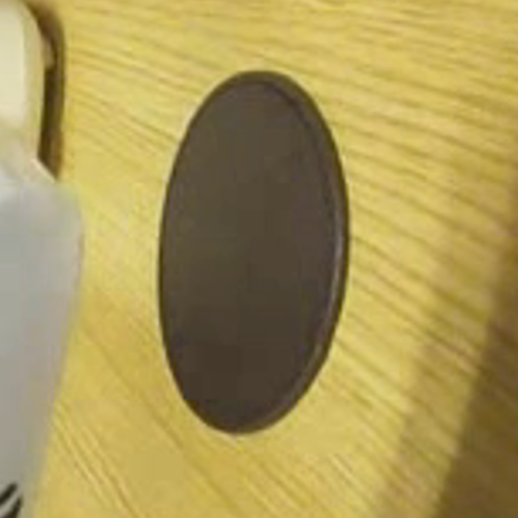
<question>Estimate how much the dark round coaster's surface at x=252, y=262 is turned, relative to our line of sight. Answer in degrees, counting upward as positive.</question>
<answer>5</answer>
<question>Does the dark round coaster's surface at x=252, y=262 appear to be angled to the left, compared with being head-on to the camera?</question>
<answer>Yes.</answer>
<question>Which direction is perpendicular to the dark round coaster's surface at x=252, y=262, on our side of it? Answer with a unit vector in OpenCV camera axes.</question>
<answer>x=-0.86, y=-0.05, z=-0.51</answer>
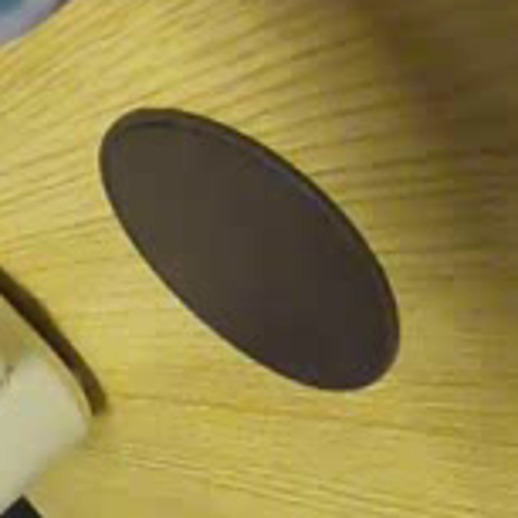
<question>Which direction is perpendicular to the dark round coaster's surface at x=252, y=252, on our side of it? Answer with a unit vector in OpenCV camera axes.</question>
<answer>x=-0.60, y=0.61, z=-0.51</answer>
